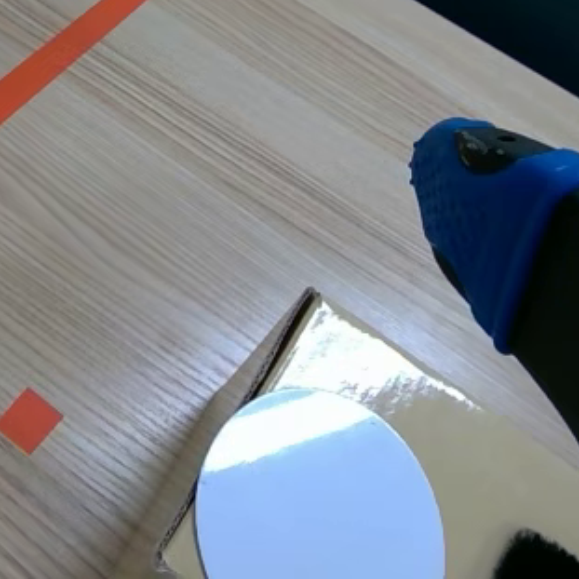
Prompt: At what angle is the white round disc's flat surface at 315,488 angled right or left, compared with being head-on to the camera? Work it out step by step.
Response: Normal (right, down, forward): (0.32, -0.41, -0.86)
Result: Right by 21°

